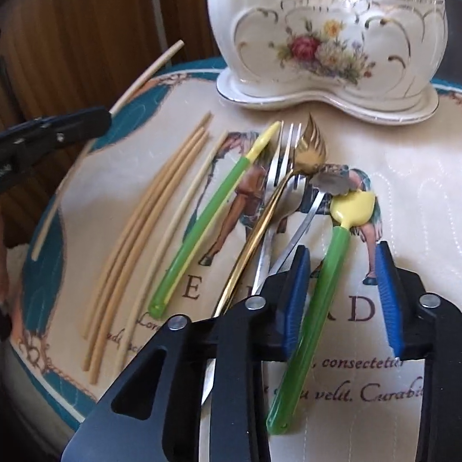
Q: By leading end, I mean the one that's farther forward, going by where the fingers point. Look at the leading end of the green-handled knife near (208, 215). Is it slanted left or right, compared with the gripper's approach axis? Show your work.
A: Ends: upper (278, 120); lower (151, 316)
Axis, lower to upper (right, down, forward): [0.52, -0.82, 0.22]
Fingers: [0.39, -0.41, 0.83]
Result: right
